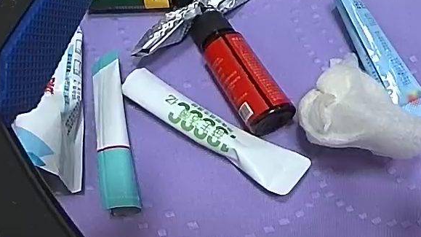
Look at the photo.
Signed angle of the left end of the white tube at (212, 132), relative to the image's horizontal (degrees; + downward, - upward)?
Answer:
-31
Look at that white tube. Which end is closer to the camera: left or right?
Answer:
Right
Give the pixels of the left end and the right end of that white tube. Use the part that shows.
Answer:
(128, 75) and (300, 180)
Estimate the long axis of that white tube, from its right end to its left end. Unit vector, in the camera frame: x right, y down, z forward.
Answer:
x=-0.80, y=-0.53, z=0.29
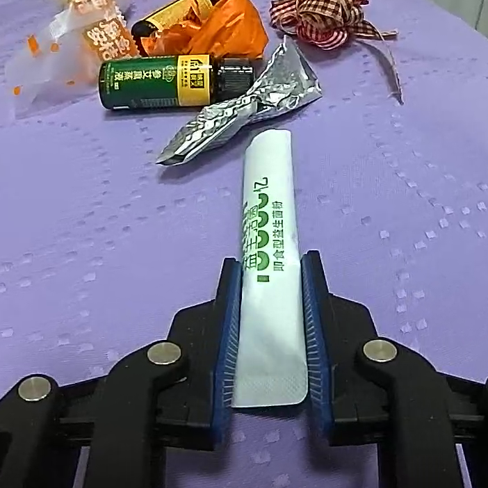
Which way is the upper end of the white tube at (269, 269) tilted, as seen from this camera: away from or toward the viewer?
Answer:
Away
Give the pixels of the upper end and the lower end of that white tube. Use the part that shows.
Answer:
(266, 130) and (273, 407)
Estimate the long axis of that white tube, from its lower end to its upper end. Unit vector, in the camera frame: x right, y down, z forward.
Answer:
x=0.01, y=-0.86, z=0.51
